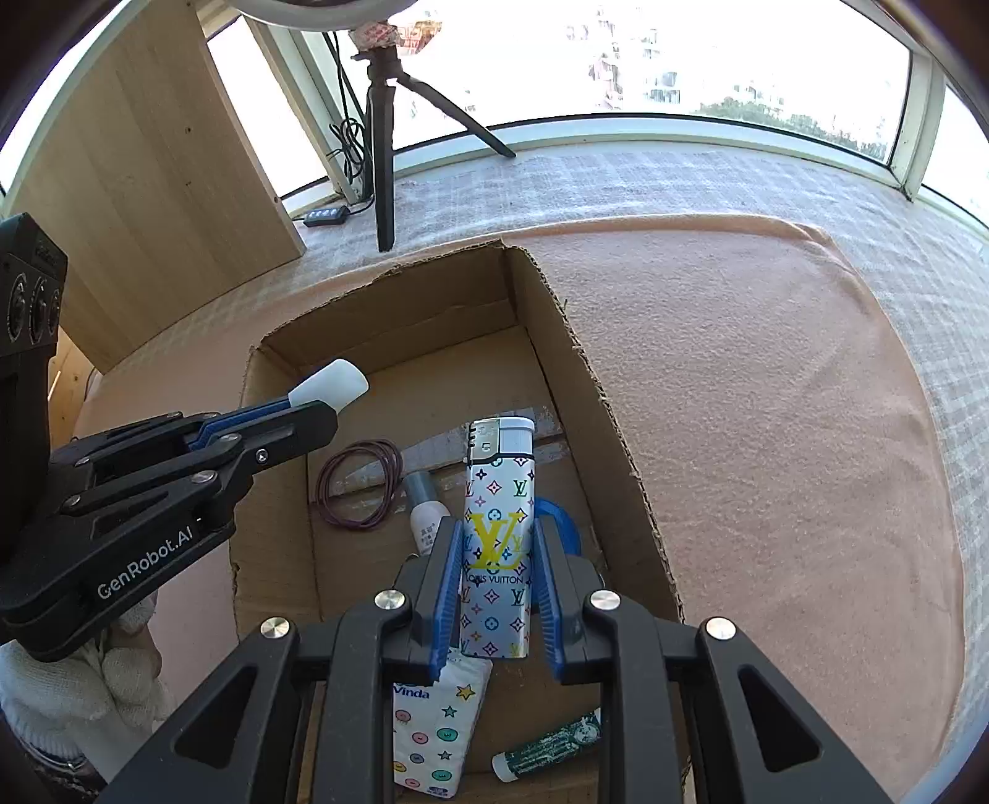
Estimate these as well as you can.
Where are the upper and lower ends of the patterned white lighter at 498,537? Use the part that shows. 503,416 and 492,658
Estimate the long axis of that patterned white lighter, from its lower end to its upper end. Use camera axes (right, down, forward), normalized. (0.04, -0.92, 0.38)
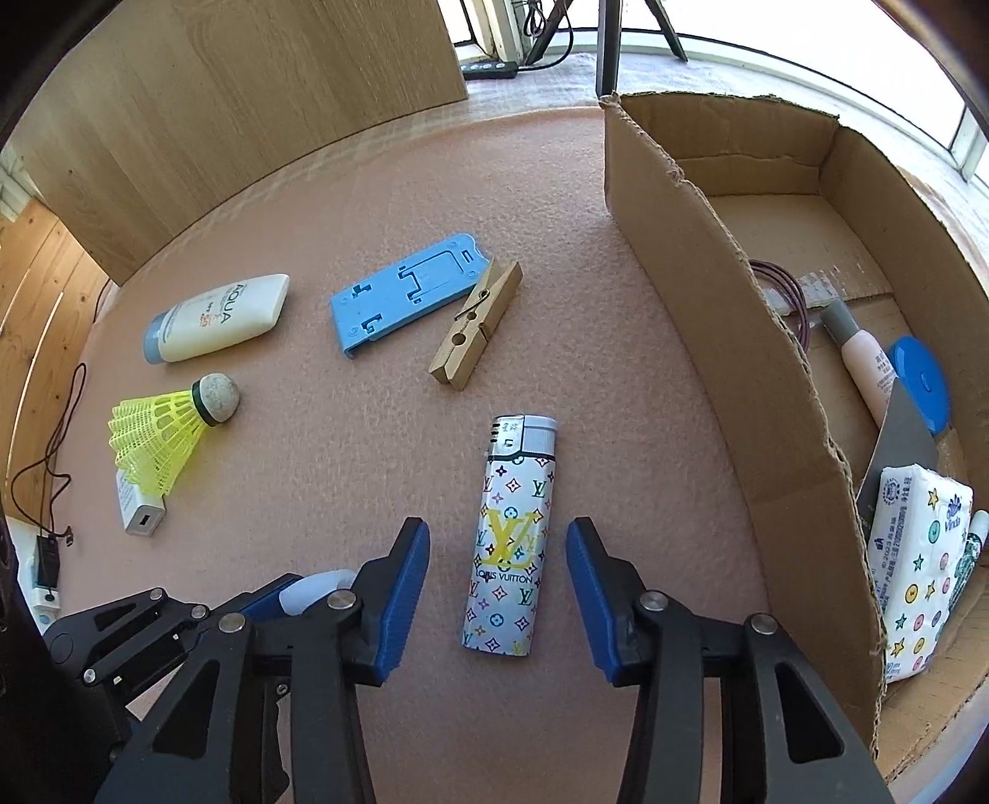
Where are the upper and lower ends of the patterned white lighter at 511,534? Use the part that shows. 527,414 and 493,654
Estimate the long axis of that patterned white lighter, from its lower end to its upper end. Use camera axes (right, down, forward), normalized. (0.14, -0.93, 0.34)
